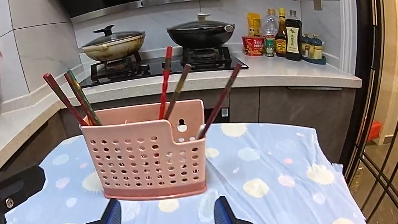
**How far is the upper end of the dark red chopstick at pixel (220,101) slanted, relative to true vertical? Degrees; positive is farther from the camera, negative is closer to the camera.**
9

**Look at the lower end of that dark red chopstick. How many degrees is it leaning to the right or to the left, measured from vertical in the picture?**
28 degrees left.

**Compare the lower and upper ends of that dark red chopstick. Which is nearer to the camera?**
Upper.

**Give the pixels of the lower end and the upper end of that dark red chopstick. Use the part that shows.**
(199,140) and (240,63)

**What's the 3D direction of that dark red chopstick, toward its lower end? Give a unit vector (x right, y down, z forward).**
(-0.44, 0.86, 0.27)

